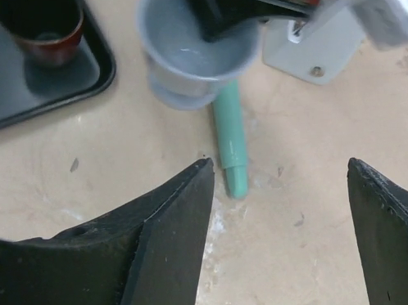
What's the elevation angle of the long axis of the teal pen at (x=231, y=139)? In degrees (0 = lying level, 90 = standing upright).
4°
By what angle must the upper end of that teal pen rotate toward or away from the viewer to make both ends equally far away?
turn it 7° toward the viewer
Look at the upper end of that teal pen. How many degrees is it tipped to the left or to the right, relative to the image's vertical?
7° left
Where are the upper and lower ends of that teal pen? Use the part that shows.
(x=224, y=81) and (x=239, y=198)
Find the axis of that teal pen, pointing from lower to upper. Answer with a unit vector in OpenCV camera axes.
x=-0.12, y=-0.99, z=0.09
